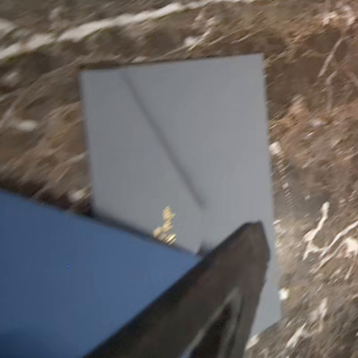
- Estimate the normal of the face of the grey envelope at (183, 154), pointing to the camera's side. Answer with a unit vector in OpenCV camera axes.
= [0.19, 0.25, -0.95]
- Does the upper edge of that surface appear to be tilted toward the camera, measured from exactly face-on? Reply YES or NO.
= YES
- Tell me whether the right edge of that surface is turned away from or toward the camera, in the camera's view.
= Away
